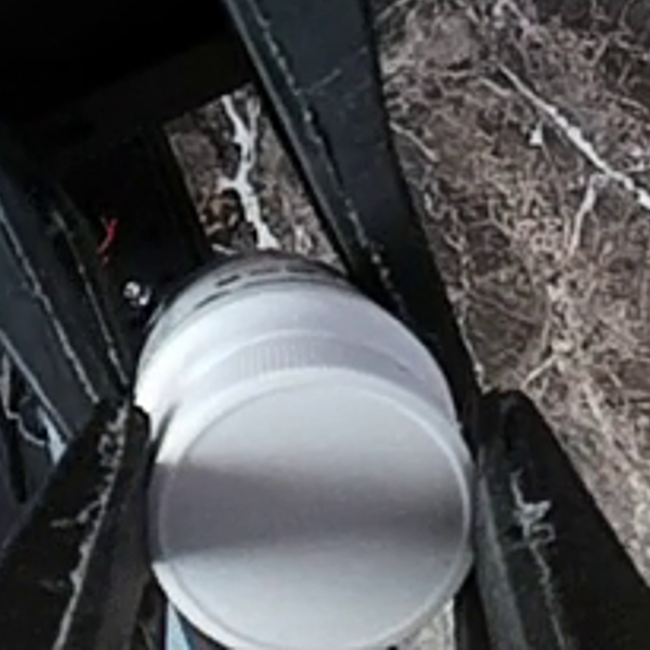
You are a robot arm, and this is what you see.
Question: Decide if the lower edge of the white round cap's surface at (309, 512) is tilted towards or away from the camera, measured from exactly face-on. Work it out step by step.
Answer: Normal (right, down, forward): [0.09, 0.20, -0.98]
Result: away from the camera

